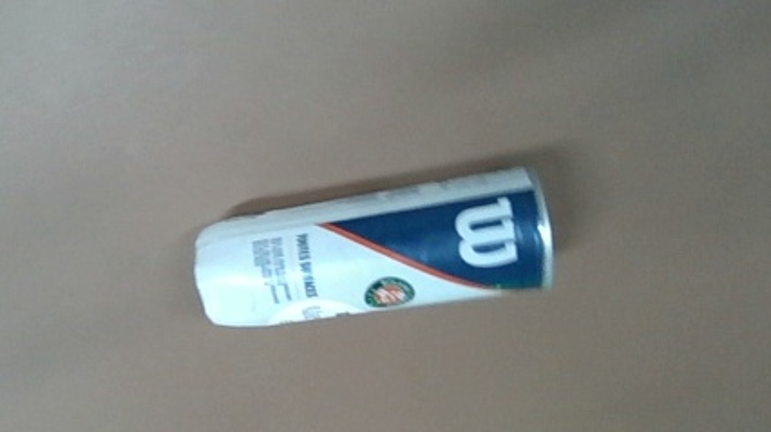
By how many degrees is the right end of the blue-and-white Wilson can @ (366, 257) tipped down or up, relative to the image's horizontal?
Up by 9°

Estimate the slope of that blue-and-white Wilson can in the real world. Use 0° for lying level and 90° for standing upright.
1°

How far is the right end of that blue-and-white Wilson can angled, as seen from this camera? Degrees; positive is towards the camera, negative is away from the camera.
6

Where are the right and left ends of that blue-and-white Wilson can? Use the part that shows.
(550, 228) and (196, 284)

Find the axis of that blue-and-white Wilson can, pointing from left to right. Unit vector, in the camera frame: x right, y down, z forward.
x=0.98, y=-0.17, z=-0.06

